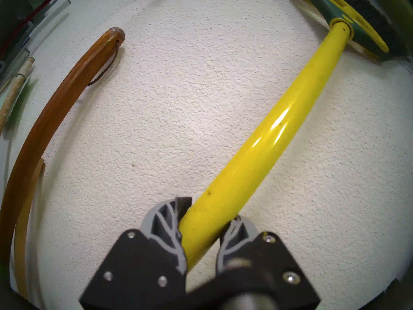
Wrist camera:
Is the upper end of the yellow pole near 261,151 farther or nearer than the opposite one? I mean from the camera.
Farther.
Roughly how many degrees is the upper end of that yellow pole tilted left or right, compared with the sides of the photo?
35° right.
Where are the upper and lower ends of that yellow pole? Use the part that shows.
343,22 and 176,258
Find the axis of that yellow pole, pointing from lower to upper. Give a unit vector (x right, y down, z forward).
x=0.63, y=-0.75, z=0.19
